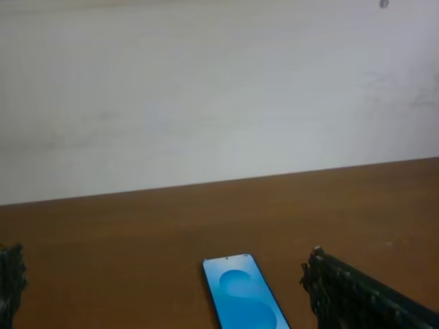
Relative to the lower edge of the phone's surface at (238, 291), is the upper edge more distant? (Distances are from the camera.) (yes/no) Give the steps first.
Normal (right, down, forward): x=-0.02, y=-0.90, z=-0.44
Result: yes

